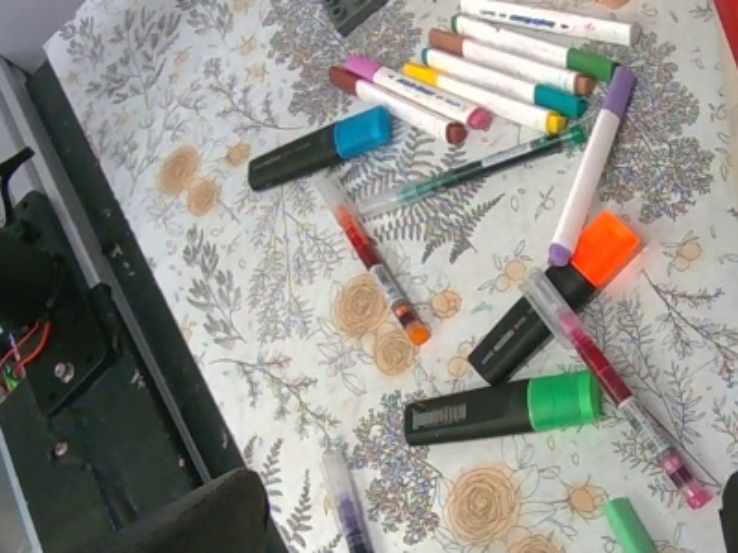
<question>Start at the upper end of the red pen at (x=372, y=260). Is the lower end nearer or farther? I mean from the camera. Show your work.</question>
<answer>Ends: lower (x=423, y=343); upper (x=319, y=173)
Axis, upper to lower (right, down, forward): [0.39, 0.65, -0.65]
Result: nearer</answer>
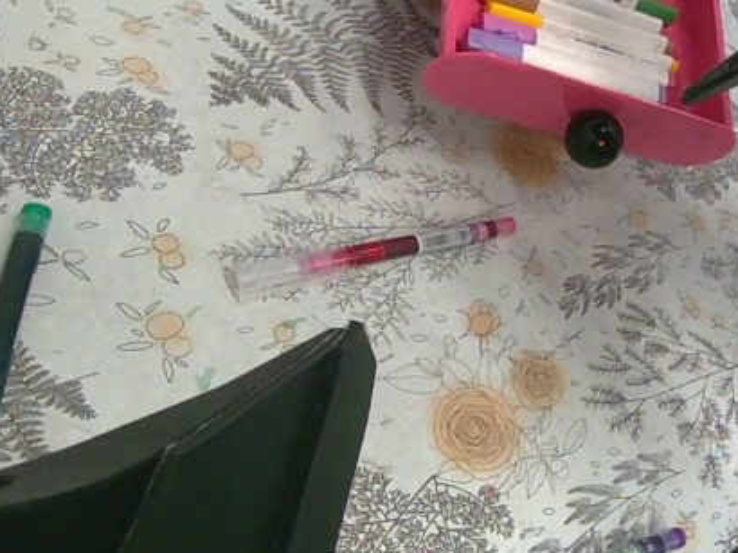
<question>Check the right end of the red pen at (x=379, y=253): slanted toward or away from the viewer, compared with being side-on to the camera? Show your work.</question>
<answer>Ends: right (x=516, y=224); left (x=229, y=284)
Axis, left to right (right, down, forward): [0.88, -0.21, 0.42]
Result: away</answer>
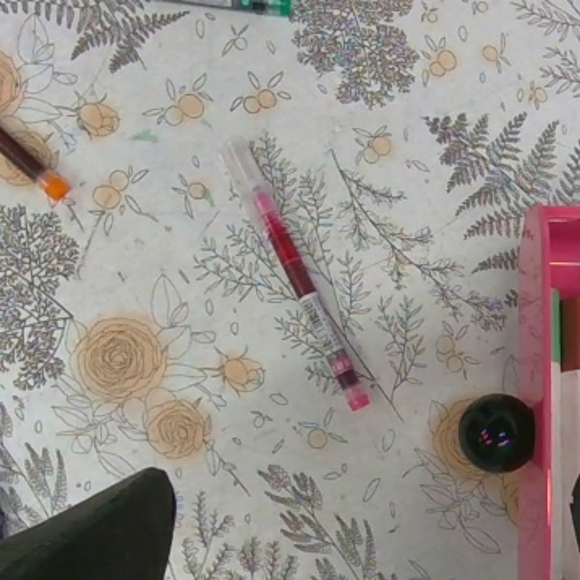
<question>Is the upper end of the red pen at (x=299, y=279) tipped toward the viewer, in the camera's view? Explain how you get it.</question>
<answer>Ends: upper (x=231, y=142); lower (x=363, y=406)
Axis, lower to upper (right, down, forward): [-0.43, -0.87, 0.23]
Result: nope</answer>
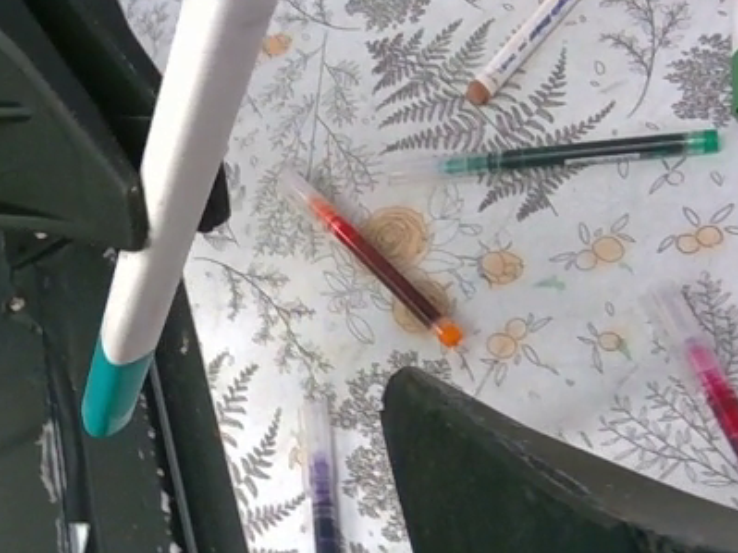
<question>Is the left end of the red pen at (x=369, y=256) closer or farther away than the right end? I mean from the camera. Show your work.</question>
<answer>Ends: left (x=282, y=172); right (x=459, y=343)
Axis, right to left (right, down, forward): [-0.59, -0.60, 0.55]
Result: farther away</answer>
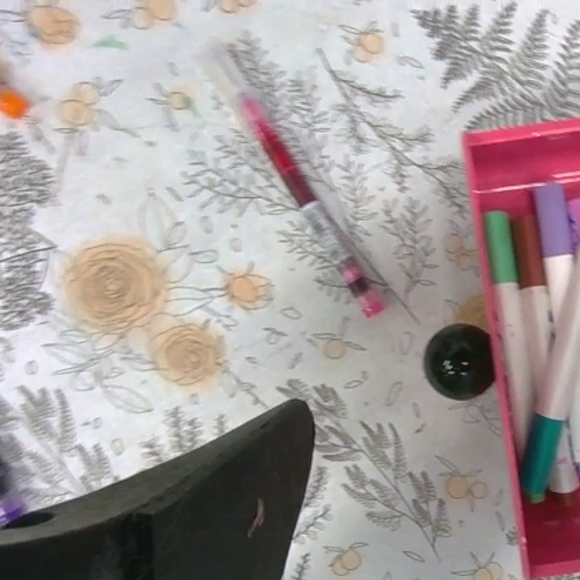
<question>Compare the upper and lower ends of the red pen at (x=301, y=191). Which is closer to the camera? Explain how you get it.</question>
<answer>Ends: upper (x=211, y=49); lower (x=378, y=312)
Axis, lower to upper (right, down, forward): [-0.52, -0.84, 0.15]
Result: lower</answer>
